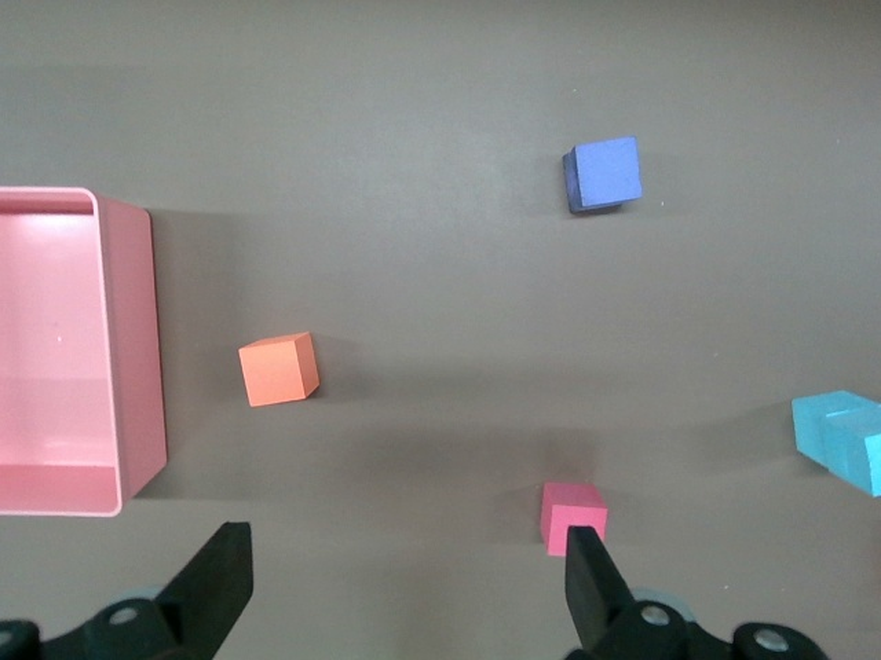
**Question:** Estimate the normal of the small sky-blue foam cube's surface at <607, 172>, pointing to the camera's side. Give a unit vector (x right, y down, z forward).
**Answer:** x=-0.06, y=0.16, z=-0.99

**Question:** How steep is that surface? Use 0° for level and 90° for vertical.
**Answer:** 2°

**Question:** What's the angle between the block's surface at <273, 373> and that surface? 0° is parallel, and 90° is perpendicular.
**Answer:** 4°

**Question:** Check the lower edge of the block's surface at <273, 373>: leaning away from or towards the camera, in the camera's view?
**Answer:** Away from the camera

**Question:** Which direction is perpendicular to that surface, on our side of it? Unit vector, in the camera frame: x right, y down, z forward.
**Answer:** x=0.01, y=0.14, z=-0.99

